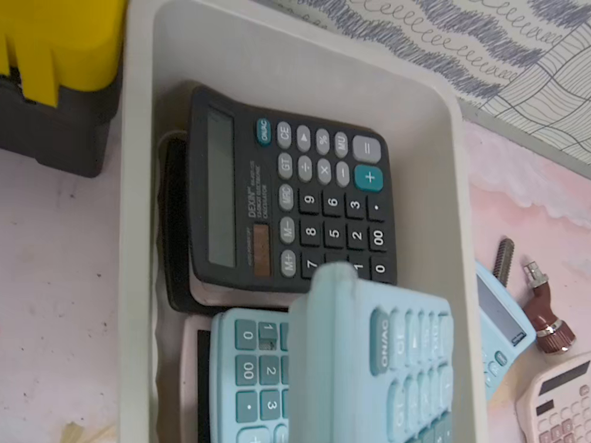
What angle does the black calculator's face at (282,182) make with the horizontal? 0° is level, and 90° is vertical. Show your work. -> Normal (right, down, forward): x=0.31, y=-0.36, z=-0.88
Up: x=0.36, y=-0.36, z=-0.86
Result: 3°
